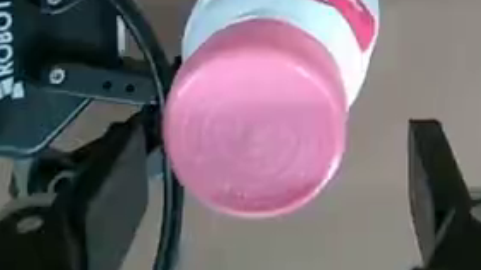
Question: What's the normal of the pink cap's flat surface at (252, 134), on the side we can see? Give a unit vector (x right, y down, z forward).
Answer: (-0.15, 0.37, -0.92)

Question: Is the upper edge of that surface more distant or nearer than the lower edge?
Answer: nearer

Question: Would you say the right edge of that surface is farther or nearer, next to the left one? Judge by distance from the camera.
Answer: nearer

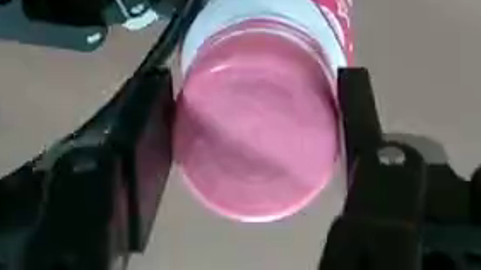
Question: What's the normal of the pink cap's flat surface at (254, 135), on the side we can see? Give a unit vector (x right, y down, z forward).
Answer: (-0.09, 0.29, -0.95)

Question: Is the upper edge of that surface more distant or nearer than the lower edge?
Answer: nearer

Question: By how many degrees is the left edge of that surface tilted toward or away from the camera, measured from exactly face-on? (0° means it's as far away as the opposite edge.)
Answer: 4 degrees away from the camera

